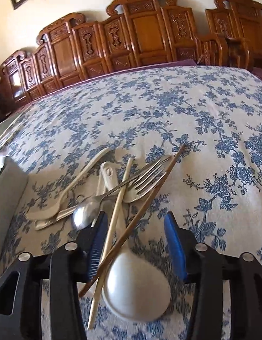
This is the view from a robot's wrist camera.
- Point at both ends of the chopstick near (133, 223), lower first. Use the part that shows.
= (80, 297) and (183, 145)
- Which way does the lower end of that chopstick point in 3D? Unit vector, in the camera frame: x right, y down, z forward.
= x=-0.52, y=0.61, z=-0.60
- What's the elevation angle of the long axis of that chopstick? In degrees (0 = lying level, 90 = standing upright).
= 10°
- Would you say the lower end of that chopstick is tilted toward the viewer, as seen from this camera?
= Yes
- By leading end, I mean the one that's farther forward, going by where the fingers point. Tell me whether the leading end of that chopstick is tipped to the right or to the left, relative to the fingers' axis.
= To the right
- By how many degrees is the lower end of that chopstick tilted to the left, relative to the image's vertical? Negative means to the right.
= 34
